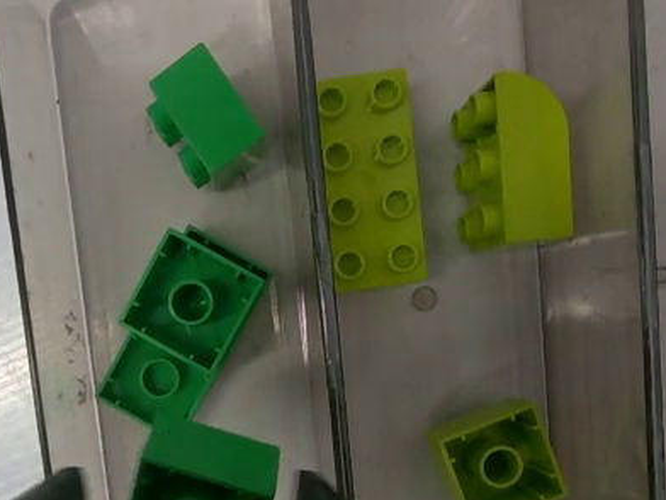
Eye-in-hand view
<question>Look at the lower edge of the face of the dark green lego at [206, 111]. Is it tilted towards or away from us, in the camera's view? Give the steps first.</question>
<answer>Normal (right, down, forward): (0.14, -0.12, -0.98)
Result: Towards us</answer>
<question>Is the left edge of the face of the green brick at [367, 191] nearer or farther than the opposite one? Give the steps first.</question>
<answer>Normal (right, down, forward): (0.19, -0.11, -0.98)
Result: Nearer</answer>
